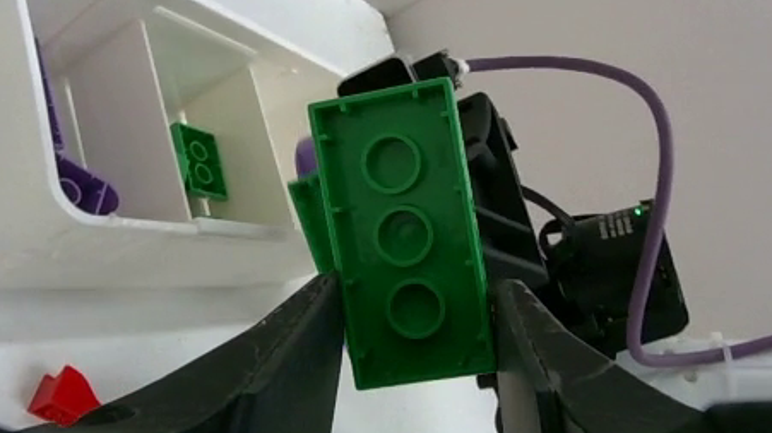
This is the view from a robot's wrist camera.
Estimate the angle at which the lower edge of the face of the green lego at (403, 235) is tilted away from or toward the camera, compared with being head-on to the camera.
1 deg toward
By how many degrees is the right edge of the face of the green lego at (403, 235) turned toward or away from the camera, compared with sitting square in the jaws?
3 deg toward
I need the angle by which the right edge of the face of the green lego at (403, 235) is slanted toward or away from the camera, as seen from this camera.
8 deg toward
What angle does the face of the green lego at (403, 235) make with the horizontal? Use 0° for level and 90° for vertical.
73 deg
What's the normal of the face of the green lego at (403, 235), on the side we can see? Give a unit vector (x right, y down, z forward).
[-0.16, -0.04, -0.99]
